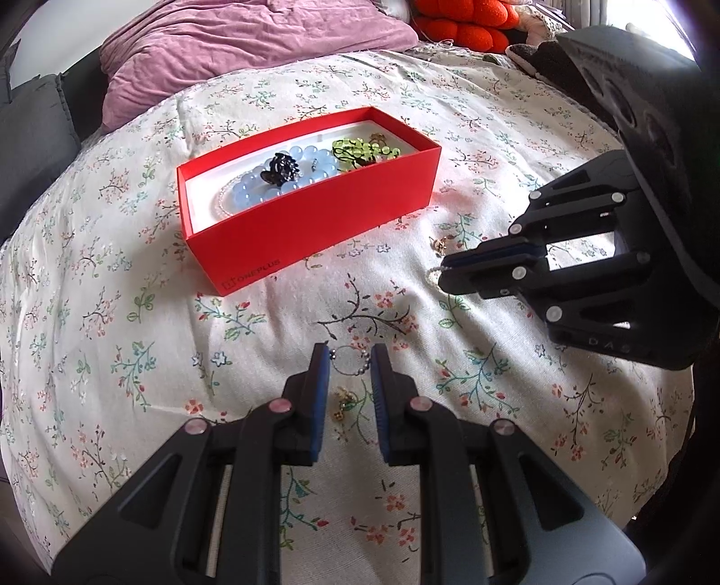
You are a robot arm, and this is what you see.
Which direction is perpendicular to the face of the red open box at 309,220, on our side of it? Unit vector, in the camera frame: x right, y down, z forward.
x=0.52, y=0.72, z=-0.46
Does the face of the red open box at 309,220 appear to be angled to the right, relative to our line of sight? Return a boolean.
true
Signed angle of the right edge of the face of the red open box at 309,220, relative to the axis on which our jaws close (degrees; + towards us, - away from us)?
-30
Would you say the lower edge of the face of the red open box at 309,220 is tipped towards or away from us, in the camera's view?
away from us
